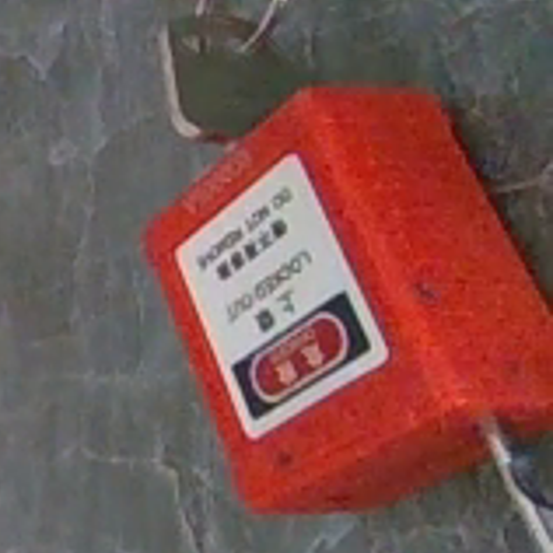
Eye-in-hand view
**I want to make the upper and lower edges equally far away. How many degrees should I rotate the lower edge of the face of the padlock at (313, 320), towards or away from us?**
turn it towards us by 2 degrees

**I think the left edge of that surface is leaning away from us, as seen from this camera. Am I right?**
yes

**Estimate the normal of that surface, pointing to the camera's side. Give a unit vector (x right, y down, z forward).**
x=-0.76, y=0.01, z=-0.65

